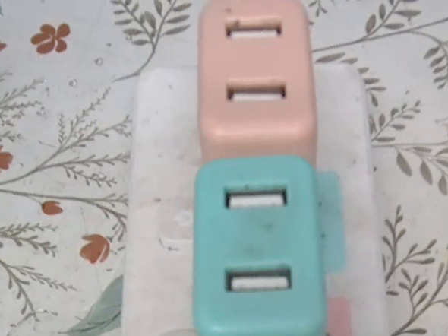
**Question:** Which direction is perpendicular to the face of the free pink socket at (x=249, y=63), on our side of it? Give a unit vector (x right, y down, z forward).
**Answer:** (-0.08, -0.70, -0.71)

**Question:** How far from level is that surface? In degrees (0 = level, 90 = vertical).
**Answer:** 1 degree

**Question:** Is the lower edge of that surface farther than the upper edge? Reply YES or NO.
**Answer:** NO

